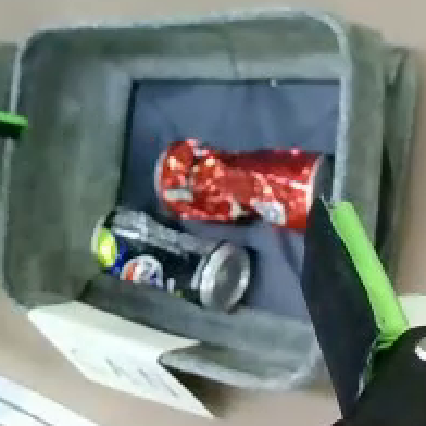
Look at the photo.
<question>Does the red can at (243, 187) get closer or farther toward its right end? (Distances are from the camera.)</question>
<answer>Closer</answer>
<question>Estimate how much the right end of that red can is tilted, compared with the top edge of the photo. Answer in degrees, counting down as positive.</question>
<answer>5</answer>
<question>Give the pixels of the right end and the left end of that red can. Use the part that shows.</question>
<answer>(330, 193) and (156, 179)</answer>
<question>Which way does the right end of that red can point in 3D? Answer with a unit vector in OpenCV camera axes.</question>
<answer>x=0.82, y=0.10, z=-0.56</answer>
